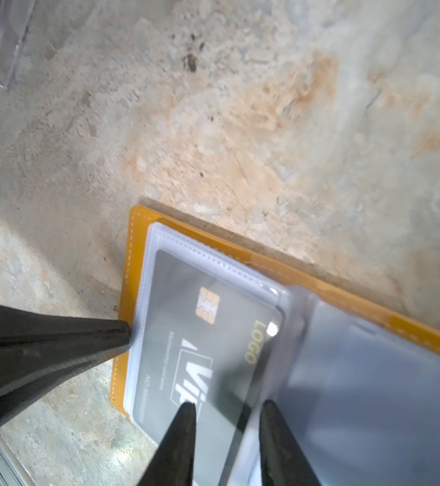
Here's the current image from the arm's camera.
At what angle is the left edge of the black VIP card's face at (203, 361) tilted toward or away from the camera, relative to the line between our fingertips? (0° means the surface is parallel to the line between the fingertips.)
away by 33 degrees
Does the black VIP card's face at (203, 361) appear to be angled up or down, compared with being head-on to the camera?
down
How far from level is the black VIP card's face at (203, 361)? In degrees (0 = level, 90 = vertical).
3 degrees
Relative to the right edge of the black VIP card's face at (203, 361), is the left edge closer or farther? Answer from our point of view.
farther
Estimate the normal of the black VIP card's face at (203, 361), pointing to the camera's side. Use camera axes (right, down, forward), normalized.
(-0.54, 0.08, -0.83)
